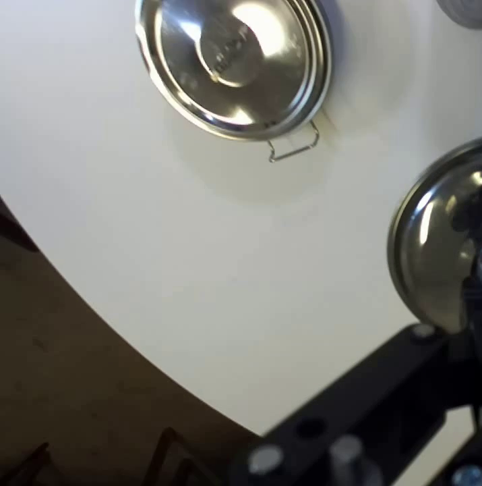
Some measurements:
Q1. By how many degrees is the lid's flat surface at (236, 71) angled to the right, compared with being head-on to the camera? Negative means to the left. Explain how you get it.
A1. Normal (right, down, forward): [-0.34, 0.44, -0.83]
Result: -21

